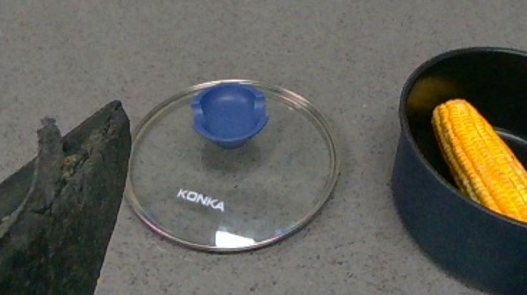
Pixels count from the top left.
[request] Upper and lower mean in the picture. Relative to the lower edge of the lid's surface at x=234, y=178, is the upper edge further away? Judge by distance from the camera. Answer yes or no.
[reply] yes
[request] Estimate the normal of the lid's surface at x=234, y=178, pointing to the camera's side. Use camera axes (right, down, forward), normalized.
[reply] [0.01, -0.69, -0.72]
